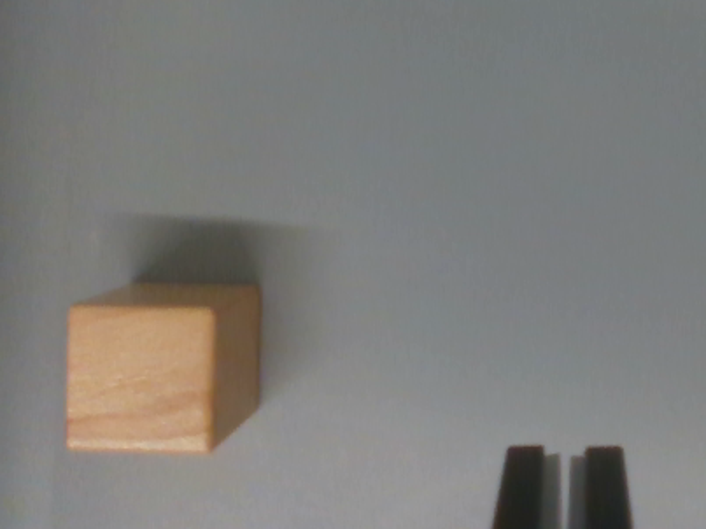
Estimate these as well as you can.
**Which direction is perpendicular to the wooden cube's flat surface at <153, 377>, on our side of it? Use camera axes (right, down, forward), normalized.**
[-0.22, 0.15, -0.96]

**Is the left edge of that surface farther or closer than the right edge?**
farther

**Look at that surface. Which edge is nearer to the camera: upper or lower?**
the upper edge

